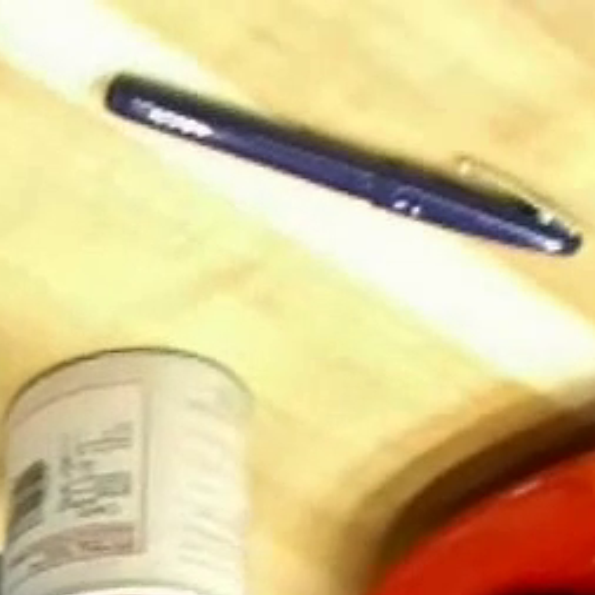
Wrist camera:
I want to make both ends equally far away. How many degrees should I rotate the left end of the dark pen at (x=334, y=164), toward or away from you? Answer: Turn it 30° away from me.
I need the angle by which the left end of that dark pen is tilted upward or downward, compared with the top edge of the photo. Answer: 18° upward.
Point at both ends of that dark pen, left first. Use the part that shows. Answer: (x=106, y=90) and (x=581, y=243)
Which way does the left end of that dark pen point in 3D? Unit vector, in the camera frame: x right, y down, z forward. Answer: [-0.81, -0.31, -0.50]
